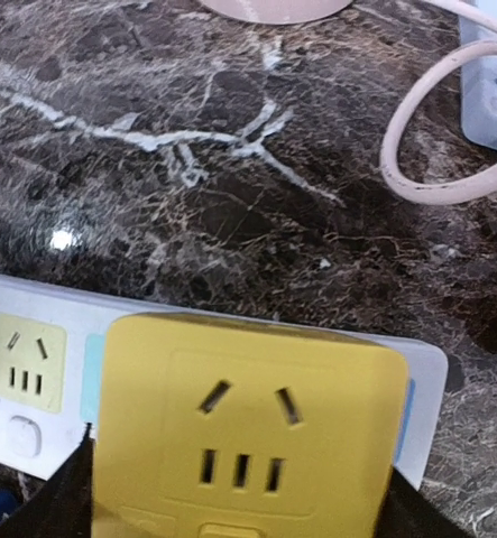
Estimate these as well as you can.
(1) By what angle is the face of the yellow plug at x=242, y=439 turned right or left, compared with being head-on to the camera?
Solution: 0°
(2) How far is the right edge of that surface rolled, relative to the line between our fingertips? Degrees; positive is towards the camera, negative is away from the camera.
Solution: 0
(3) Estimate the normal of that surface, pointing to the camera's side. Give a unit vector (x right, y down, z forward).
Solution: [0.02, -0.08, -1.00]
